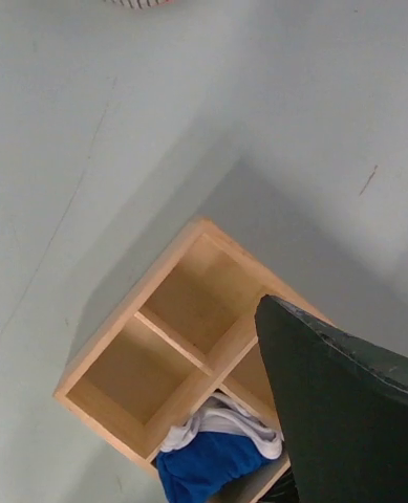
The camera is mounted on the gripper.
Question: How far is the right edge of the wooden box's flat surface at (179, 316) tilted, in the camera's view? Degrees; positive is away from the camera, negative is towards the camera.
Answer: 6

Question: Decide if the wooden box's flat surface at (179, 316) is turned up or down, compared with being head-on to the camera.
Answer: down

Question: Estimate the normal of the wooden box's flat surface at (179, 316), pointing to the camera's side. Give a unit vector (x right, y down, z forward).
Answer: (0.15, 0.07, -0.99)

